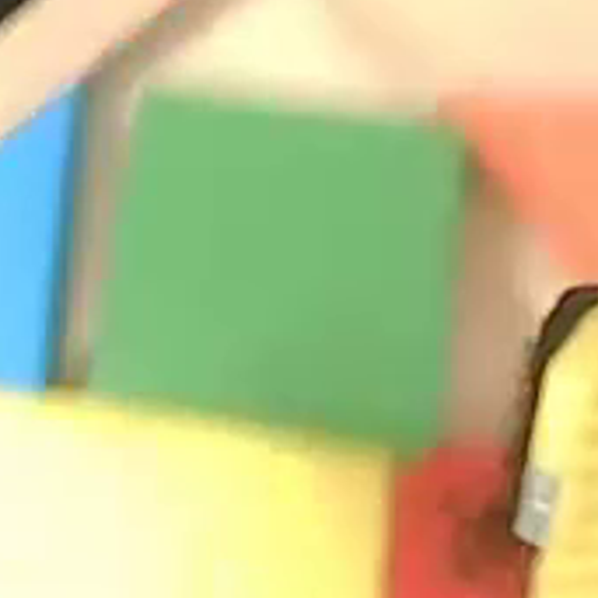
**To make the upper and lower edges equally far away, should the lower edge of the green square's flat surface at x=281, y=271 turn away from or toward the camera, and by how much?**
Turn it away from the camera by 5 degrees.

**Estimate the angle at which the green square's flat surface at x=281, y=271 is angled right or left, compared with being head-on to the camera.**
0 degrees.

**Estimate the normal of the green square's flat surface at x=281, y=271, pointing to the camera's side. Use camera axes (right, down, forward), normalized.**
(0.01, -0.06, -1.00)

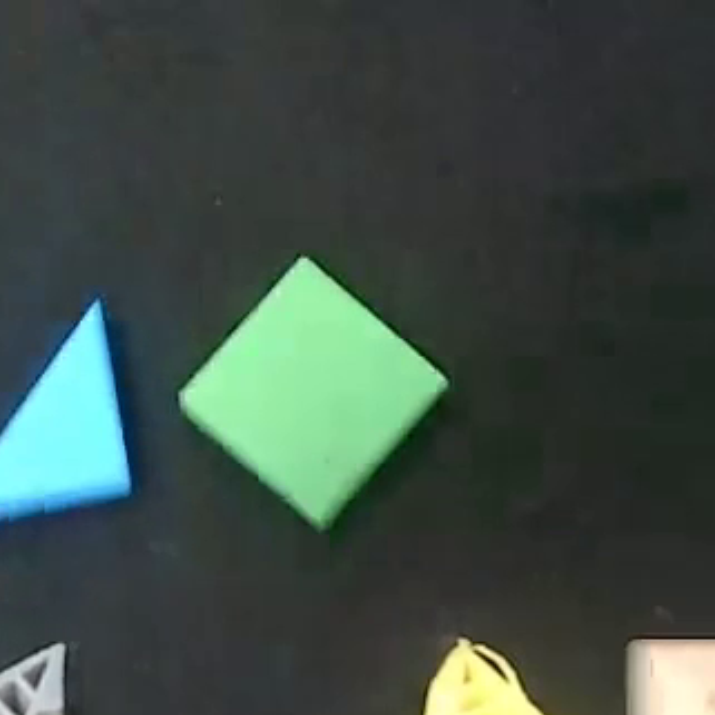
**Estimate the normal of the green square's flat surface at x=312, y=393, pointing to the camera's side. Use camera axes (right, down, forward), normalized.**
(0.09, -0.13, -0.99)

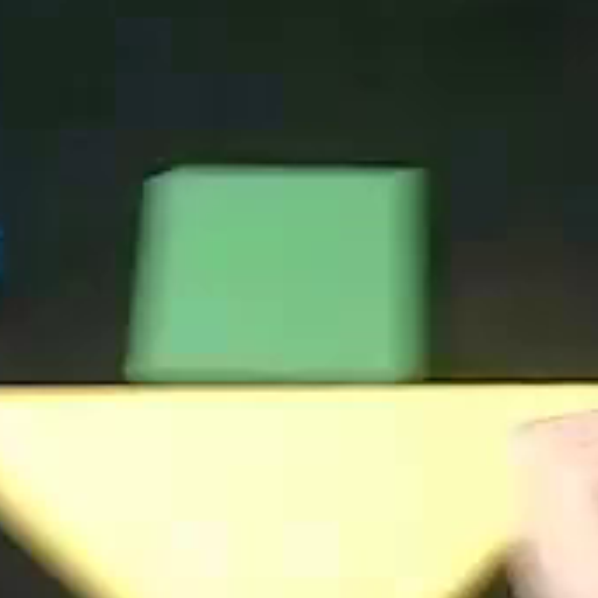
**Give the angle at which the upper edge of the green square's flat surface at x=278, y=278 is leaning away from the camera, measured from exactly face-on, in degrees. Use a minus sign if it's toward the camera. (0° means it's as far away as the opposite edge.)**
34

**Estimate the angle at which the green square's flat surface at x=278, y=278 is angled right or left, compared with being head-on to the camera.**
Left by 4 degrees.

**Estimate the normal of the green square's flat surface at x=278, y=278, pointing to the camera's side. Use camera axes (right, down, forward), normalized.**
(-0.05, -0.54, -0.84)

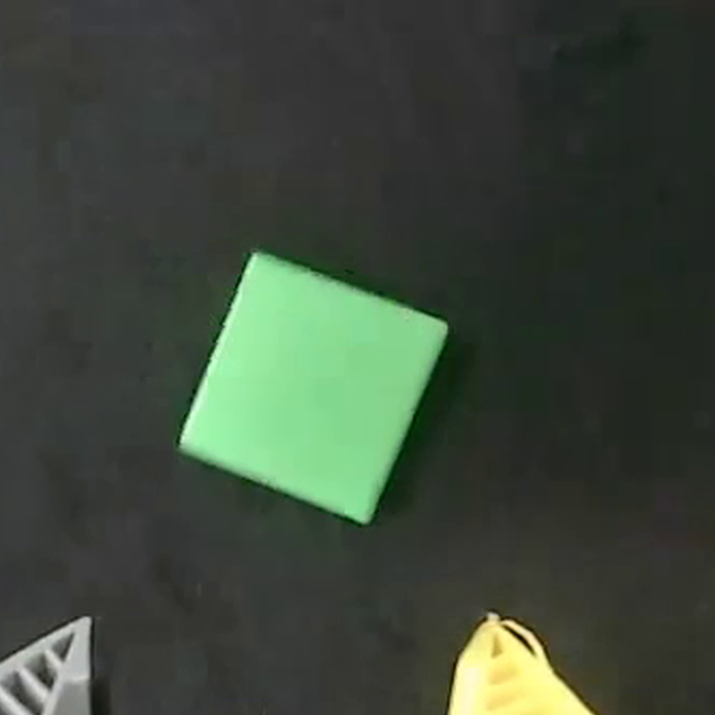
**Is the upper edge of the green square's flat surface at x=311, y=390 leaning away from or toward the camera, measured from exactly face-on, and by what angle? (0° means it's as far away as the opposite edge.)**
Away from the camera by 2 degrees.

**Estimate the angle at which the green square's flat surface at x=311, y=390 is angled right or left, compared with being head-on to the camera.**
Left by 5 degrees.

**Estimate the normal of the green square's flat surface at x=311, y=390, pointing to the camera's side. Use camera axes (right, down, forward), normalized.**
(-0.04, -0.07, -1.00)

